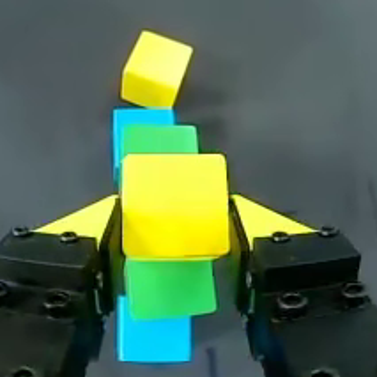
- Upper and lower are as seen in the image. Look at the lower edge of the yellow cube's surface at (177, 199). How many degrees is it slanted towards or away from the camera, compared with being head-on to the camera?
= Towards by 22°
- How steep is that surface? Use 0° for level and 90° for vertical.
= 13°
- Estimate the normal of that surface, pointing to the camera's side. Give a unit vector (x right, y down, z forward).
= [0.02, -0.40, -0.92]
